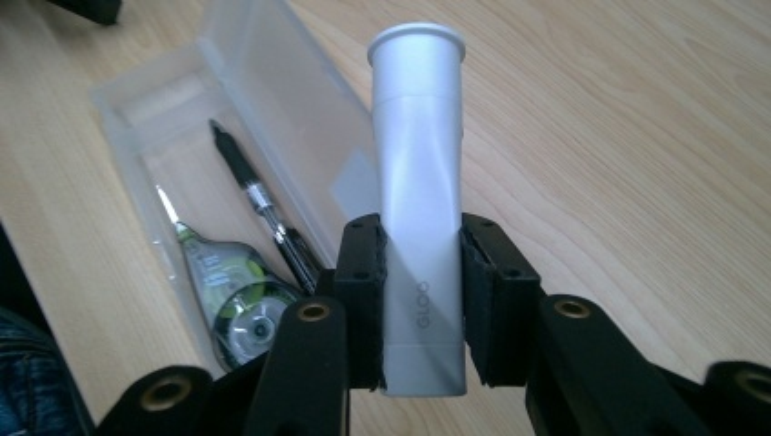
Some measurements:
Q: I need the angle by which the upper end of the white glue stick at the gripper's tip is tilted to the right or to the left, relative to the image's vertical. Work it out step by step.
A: Ends: upper (413,22); lower (429,395)
Result: 2 degrees left.
